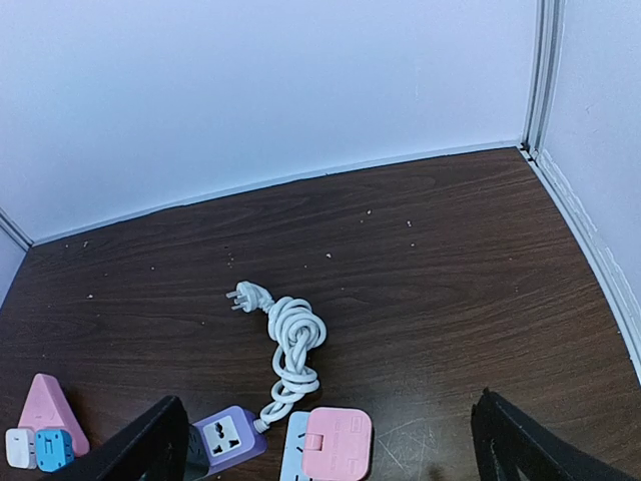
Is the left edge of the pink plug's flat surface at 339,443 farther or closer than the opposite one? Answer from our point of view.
Farther.
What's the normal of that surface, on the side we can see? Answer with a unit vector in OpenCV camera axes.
x=-0.24, y=-0.64, z=-0.73
